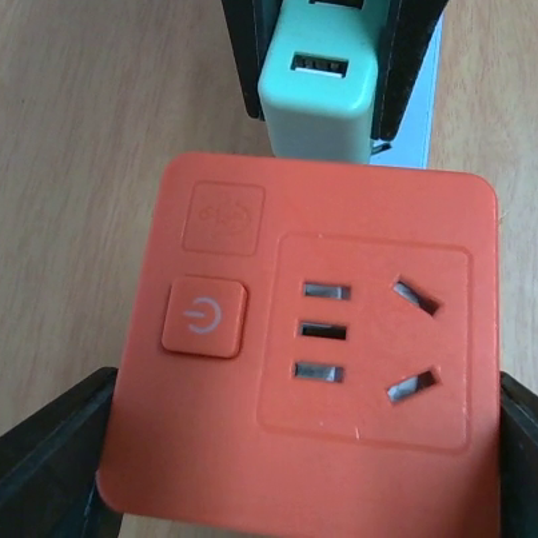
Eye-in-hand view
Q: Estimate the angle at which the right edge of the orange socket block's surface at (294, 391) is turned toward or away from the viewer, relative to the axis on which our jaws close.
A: Toward by 3°.
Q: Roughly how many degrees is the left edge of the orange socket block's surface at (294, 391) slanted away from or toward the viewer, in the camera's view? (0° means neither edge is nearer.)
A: Away by 4°.
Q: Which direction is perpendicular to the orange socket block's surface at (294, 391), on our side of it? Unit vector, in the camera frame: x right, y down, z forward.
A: x=-0.12, y=-0.25, z=-0.96
